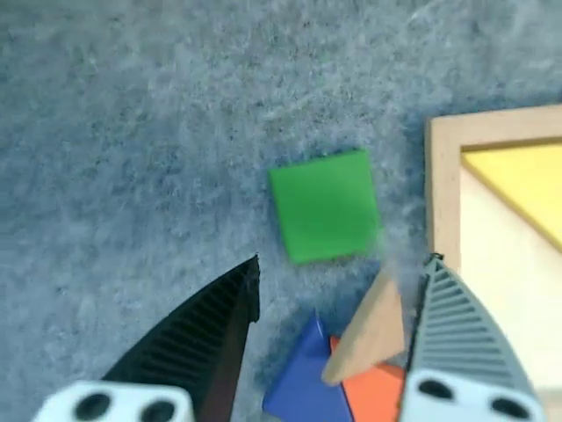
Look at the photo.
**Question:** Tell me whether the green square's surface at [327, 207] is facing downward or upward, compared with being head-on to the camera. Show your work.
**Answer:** Normal (right, down, forward): (-0.07, 0.21, -0.97)
Result: down

